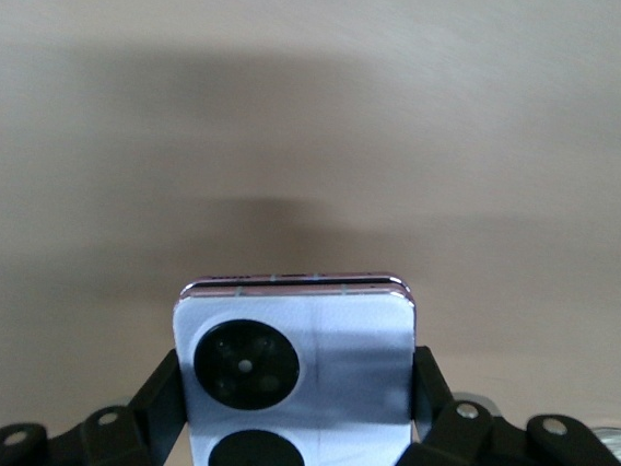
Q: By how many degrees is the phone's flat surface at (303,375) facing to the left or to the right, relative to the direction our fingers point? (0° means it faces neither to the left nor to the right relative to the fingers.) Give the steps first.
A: Normal (right, down, forward): (0.00, 0.29, -0.96)
Fingers: (0.03, -0.18, 0.98)
Result: right by 2°
